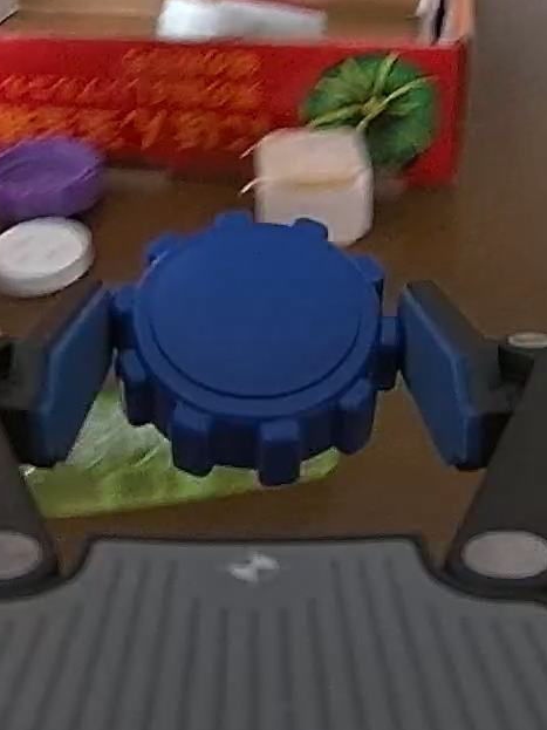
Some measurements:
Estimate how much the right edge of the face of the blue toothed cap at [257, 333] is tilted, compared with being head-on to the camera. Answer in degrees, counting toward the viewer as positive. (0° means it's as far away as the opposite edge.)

0

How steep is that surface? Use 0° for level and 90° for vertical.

16°.

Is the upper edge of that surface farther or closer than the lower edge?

Farther.

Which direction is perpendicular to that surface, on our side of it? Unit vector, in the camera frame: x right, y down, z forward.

x=0.01, y=-0.53, z=-0.85

